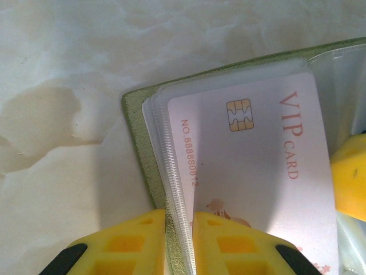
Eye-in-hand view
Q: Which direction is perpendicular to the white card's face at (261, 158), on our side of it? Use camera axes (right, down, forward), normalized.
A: [-0.06, 0.11, -0.99]
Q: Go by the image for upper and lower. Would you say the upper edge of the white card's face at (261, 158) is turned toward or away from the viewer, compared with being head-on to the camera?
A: Toward
